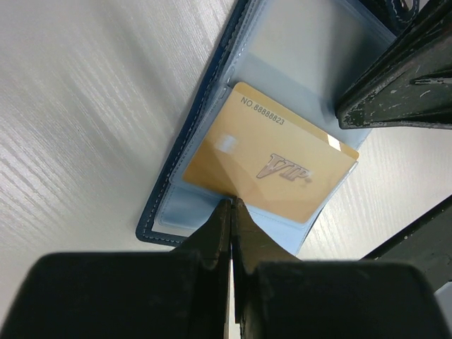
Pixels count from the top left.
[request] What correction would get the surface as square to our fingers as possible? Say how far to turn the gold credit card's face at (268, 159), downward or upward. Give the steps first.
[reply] Normal (right, down, forward): (0.23, 0.47, -0.85)
Fingers: (0.02, -0.76, 0.65)
Result: turn it 21 degrees downward
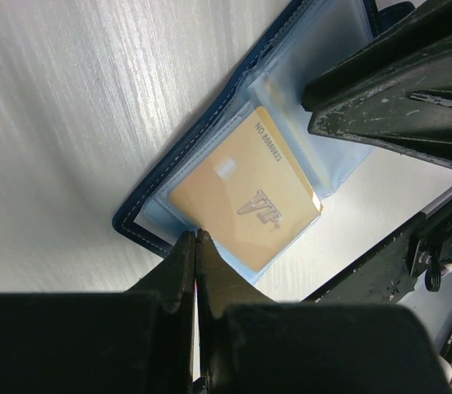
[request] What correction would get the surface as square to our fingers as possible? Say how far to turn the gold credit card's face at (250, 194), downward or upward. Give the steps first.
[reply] Normal (right, down, forward): (0.49, 0.44, -0.75)
Fingers: (-0.05, -0.76, 0.64)
Result: turn it 21 degrees downward
